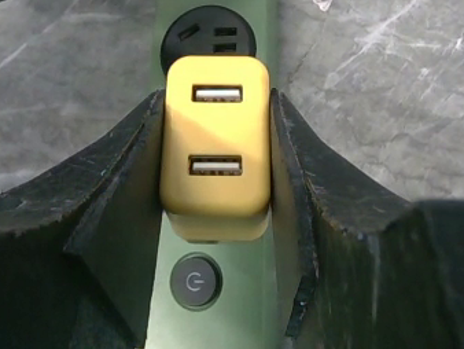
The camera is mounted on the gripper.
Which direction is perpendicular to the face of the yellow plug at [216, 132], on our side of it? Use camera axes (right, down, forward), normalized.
(-0.05, -0.20, -0.98)
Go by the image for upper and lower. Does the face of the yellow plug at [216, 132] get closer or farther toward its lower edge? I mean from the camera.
closer
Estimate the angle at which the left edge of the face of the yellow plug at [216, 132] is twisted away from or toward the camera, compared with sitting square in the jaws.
2° away from the camera
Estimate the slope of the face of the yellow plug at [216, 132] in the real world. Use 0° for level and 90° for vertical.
10°
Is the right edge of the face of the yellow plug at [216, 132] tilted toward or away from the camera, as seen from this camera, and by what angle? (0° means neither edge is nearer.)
5° toward the camera
